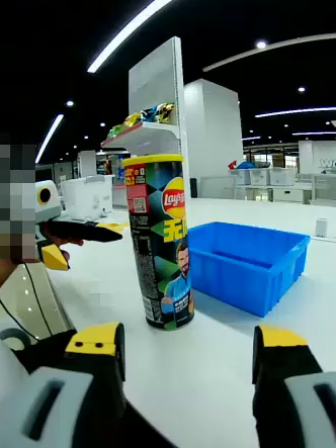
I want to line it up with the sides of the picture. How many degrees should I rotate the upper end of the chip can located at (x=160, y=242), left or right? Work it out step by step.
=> Ends: upper (x=153, y=155); lower (x=171, y=329)
Result: Turn it right by 6 deg
